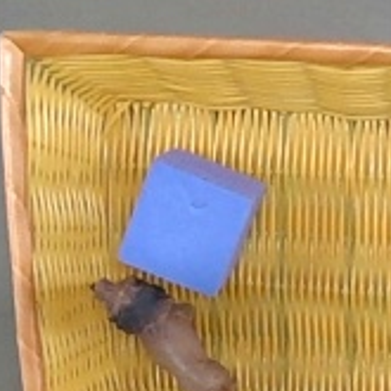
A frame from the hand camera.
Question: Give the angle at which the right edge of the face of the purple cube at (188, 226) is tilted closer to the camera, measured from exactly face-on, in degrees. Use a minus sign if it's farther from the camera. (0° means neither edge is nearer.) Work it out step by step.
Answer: Normal (right, down, forward): x=-0.19, y=0.05, z=-0.98
Result: 12

